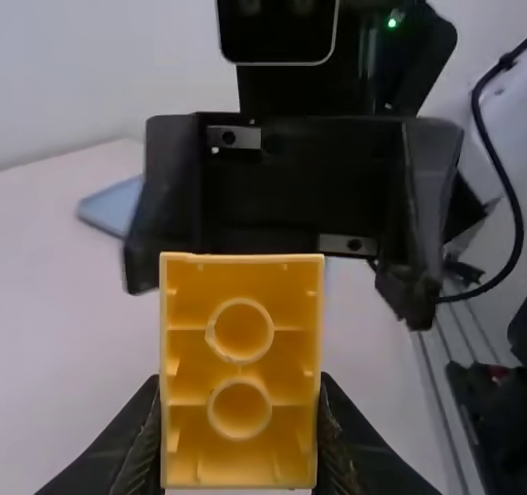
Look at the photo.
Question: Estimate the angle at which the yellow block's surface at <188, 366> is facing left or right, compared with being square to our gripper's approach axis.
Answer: 2° right

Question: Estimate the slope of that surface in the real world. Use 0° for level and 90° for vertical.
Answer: 57°

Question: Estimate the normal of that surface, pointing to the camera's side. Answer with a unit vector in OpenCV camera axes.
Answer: (0.11, -0.12, -0.99)

